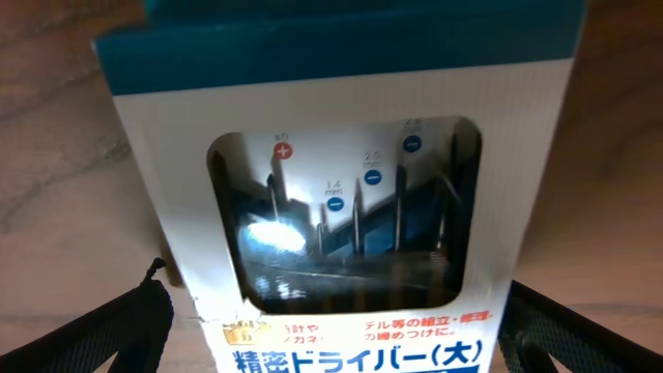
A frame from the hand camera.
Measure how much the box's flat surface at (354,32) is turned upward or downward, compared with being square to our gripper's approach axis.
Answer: Down by 3°
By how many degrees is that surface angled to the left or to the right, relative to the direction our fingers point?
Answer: 0°
